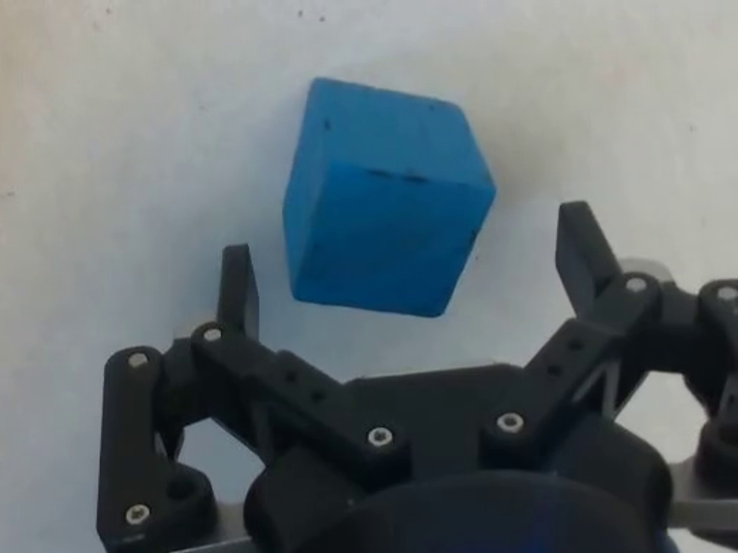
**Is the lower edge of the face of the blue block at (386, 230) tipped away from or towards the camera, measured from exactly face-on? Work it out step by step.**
Normal (right, down, forward): (0.16, 0.59, -0.79)
Result: away

